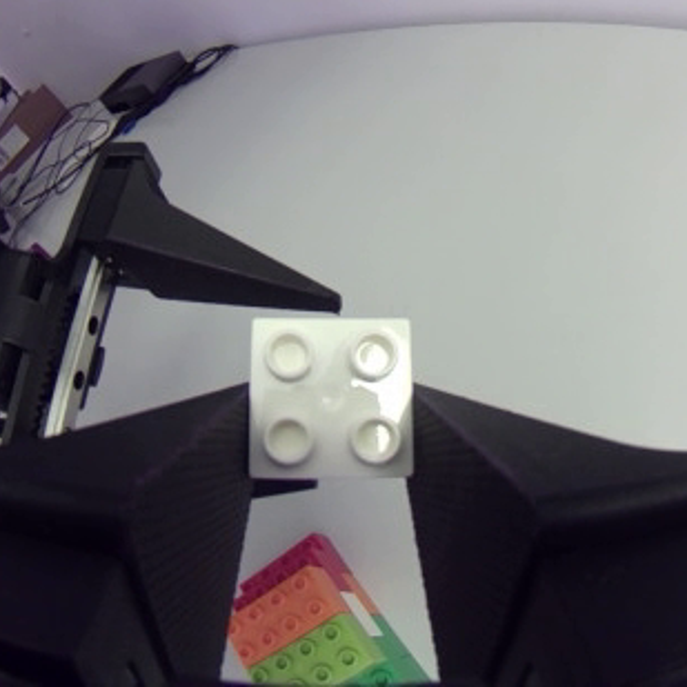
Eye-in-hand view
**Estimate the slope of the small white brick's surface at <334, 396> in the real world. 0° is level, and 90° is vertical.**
36°.

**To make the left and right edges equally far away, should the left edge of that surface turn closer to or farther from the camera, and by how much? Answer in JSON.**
{"turn": "farther", "degrees": 3}

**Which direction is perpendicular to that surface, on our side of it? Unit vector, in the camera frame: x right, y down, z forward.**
[0.06, -0.17, -0.98]

